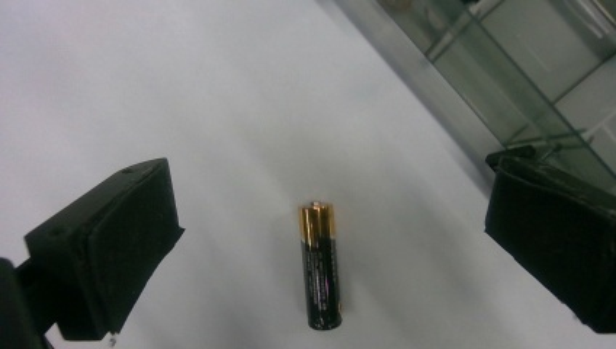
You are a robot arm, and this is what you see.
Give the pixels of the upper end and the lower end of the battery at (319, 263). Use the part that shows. (314, 202) and (325, 329)
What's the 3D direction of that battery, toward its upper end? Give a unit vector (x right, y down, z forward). x=-0.09, y=-1.00, z=0.00
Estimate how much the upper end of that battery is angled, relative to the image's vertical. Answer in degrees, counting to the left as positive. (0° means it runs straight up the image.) 5
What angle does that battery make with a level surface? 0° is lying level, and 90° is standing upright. 1°
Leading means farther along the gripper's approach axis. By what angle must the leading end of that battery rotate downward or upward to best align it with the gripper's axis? turn it 72° down
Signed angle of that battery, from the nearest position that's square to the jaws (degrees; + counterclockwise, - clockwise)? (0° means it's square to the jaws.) 5
